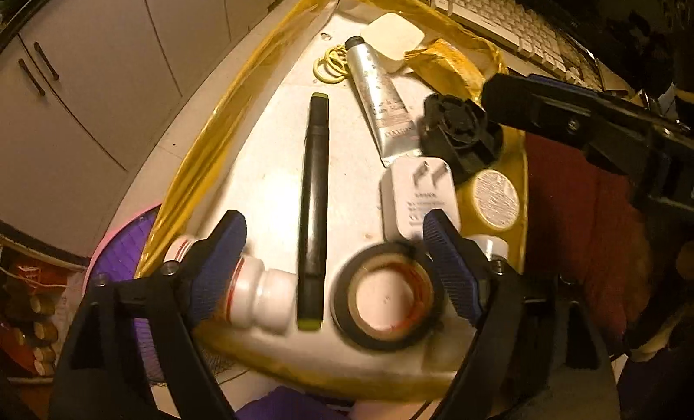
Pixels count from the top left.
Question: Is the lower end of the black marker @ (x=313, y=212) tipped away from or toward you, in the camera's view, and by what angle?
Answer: Toward me by 18°.

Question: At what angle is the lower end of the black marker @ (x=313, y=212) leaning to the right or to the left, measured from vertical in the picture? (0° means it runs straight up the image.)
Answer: To the left by 2°.

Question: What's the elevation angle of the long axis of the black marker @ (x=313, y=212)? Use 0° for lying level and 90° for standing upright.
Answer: 2°.

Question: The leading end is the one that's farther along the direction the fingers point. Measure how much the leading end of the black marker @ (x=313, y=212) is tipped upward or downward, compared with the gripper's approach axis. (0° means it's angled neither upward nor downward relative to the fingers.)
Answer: Upward by 45°.

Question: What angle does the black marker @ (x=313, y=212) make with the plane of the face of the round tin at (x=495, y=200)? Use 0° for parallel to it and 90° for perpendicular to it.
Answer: 2°.

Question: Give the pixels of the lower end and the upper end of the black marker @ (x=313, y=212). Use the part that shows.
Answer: (x=309, y=331) and (x=319, y=93)

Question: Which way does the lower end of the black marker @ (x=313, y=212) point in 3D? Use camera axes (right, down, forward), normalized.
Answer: [0.00, 0.96, -0.26]

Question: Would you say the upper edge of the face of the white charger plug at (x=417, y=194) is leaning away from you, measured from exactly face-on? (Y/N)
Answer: Y

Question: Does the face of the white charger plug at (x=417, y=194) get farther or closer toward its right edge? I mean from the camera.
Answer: Farther.

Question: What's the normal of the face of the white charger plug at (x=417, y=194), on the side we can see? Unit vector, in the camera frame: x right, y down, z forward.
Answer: [0.18, -0.29, -0.94]

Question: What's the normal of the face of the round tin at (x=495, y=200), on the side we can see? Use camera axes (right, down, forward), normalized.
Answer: [0.19, -0.30, -0.93]

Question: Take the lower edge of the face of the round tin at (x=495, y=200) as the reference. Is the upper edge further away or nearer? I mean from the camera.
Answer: Further away.

